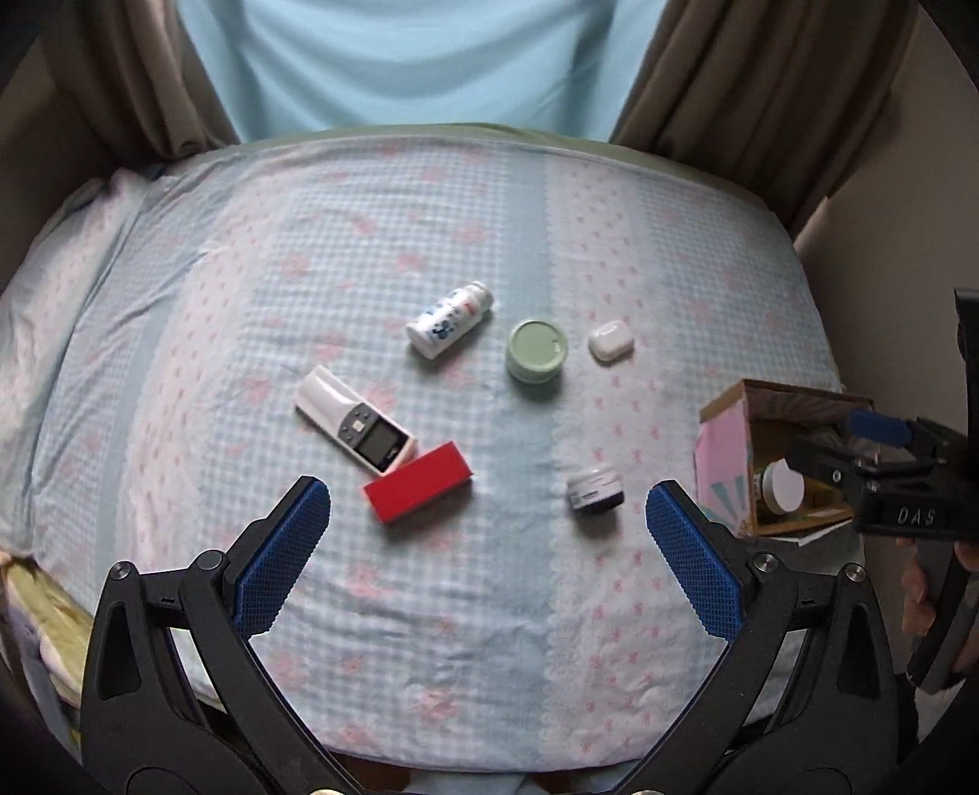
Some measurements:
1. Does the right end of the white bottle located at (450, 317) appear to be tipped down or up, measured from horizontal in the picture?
Up.
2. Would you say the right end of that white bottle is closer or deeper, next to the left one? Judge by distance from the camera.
Deeper.
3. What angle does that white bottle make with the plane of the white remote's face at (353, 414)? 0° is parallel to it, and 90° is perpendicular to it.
6 degrees.
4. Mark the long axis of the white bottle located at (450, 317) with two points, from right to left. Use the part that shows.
(487, 288) and (414, 346)
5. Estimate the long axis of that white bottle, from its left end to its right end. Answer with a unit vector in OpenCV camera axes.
[0.69, -0.65, 0.33]
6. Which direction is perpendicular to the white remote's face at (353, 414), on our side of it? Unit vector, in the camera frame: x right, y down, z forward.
[0.02, -0.30, -0.95]
